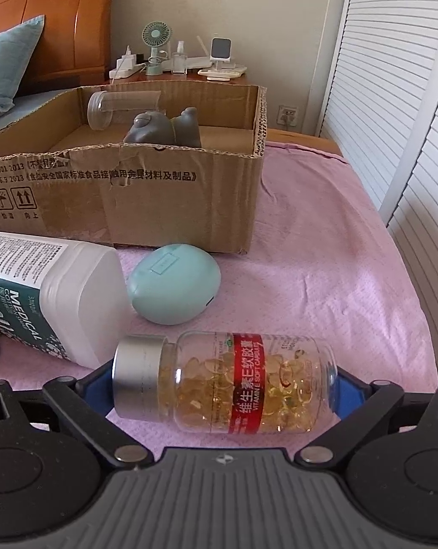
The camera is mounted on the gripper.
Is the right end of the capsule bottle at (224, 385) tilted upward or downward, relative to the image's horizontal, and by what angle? Down by 5 degrees.
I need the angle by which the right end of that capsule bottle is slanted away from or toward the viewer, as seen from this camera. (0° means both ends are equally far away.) Away by 3 degrees.
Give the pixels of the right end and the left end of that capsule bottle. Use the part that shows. (336, 390) and (112, 371)
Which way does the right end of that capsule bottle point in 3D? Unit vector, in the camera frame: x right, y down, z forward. [1.00, 0.09, -0.01]
